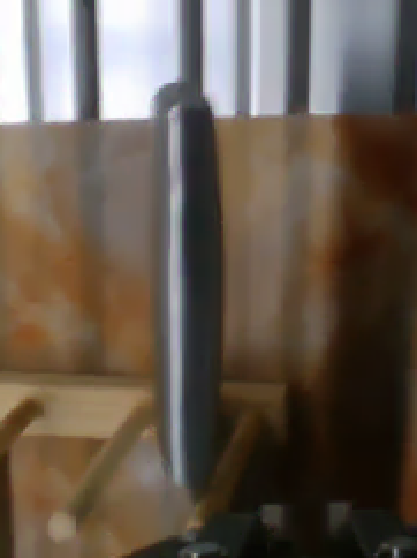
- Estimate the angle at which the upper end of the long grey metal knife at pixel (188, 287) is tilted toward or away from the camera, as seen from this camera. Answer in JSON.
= {"direction": "toward", "degrees": 15}
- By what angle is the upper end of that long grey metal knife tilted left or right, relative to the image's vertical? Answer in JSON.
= {"direction": "left", "degrees": 1}
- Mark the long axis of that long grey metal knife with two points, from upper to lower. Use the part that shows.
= (185, 84) and (190, 495)
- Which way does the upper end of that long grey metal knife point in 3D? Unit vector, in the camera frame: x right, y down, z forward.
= (-0.01, -0.97, -0.24)
